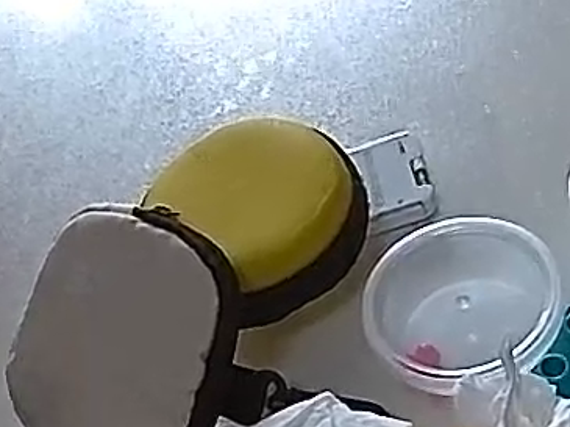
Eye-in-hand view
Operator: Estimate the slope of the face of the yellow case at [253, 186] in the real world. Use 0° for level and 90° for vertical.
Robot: 3 degrees
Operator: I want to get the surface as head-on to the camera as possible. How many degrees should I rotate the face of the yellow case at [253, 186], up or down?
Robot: turn it down by 42 degrees
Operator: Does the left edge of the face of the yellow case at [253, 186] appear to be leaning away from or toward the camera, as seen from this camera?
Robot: away from the camera
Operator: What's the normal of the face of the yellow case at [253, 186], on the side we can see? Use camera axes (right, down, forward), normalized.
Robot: [-0.28, -0.62, -0.74]
